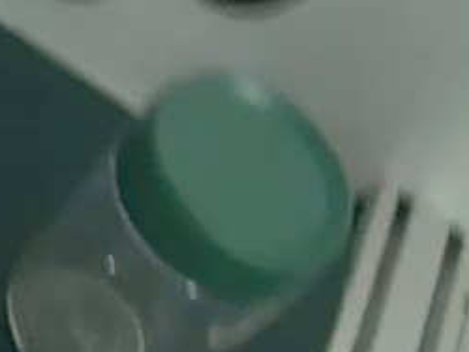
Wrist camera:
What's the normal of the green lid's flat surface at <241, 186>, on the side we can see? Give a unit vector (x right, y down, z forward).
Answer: [0.53, -0.54, -0.65]
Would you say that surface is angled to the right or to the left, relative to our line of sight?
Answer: To the right.
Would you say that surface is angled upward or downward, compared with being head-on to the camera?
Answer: Upward.
